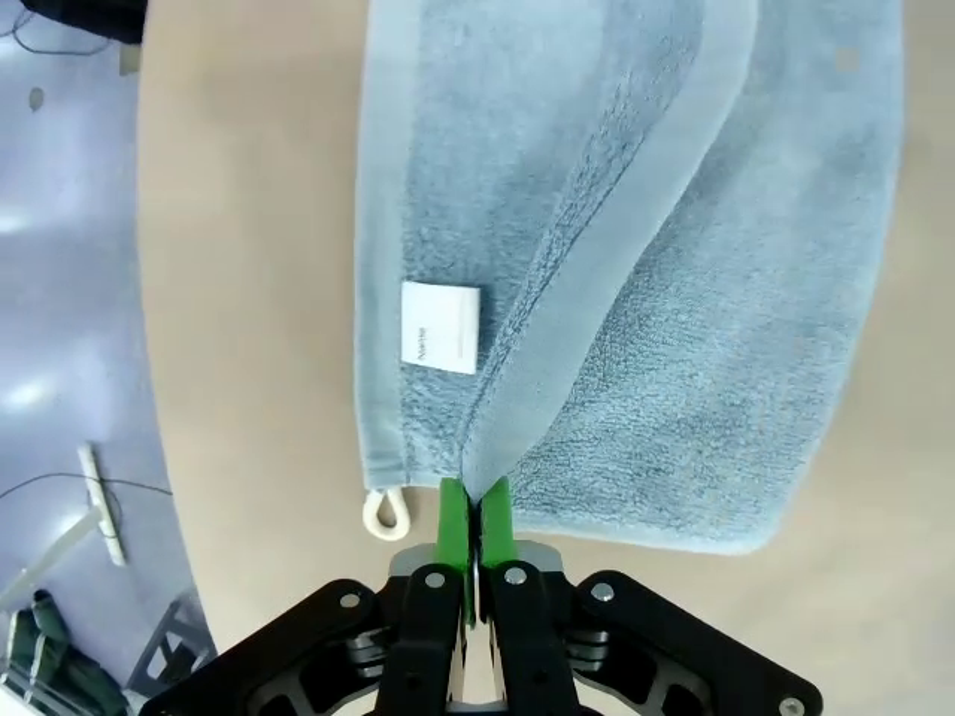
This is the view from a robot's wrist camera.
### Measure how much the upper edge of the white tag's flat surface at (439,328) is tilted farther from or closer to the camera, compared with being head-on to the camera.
18 degrees closer

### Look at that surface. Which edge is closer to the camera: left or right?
right

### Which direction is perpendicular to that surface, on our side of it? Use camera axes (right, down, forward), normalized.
[-0.21, 0.35, -0.92]

